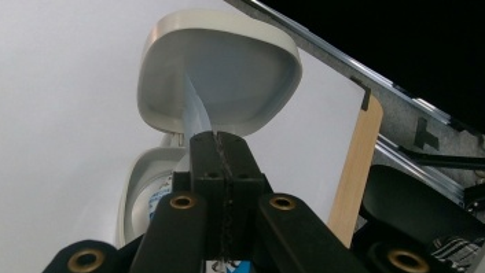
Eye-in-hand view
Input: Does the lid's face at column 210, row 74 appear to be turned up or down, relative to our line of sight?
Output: down
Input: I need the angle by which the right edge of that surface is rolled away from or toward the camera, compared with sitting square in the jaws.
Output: 2° away
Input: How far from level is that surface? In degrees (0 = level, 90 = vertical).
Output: 87°
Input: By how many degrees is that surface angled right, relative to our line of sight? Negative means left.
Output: 5
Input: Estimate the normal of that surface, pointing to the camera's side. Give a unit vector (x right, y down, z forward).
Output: [0.11, 0.85, -0.51]
